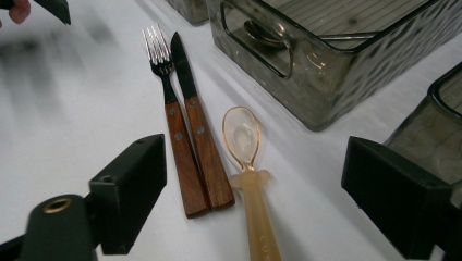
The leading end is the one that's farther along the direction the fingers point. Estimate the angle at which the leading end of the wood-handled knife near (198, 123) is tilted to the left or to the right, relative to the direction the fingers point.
To the left by 21°
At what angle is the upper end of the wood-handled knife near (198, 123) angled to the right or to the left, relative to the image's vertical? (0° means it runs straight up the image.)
To the left by 16°
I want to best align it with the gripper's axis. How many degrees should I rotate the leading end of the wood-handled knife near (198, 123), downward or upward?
Turn it downward by 36°
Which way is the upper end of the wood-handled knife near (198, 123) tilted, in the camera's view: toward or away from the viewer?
Away from the viewer
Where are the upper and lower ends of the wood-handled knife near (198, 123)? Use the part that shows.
(173, 33) and (223, 208)
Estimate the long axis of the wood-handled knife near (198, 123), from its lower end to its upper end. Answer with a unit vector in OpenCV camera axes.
x=-0.29, y=-0.76, z=0.58
